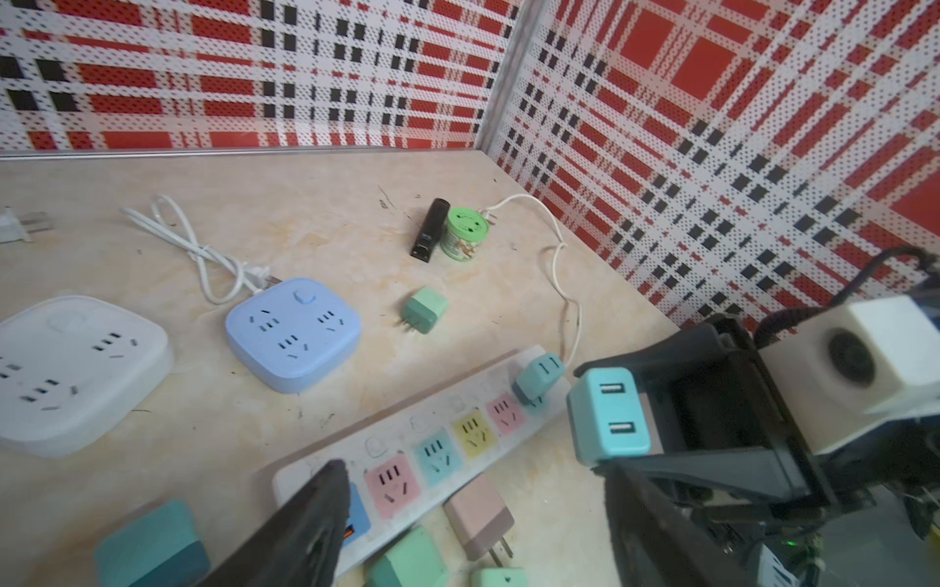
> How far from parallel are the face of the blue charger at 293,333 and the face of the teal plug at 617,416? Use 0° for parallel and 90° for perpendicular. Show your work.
Normal (right, down, forward): [0.34, -0.67, -0.66]
Other normal: [-0.01, -0.54, -0.84]
Result: 24°
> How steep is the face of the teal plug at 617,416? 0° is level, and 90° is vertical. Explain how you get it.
Normal (right, down, forward): [-0.01, -0.54, -0.84]
Up: [0.34, -0.67, -0.66]
Result: 24°
